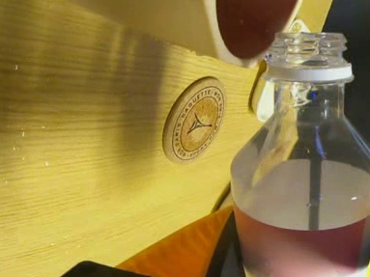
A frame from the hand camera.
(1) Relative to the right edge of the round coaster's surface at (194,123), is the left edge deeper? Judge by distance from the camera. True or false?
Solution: False.
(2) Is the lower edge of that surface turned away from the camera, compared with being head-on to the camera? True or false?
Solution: True.
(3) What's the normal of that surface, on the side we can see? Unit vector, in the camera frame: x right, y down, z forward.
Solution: x=0.77, y=0.33, z=-0.55
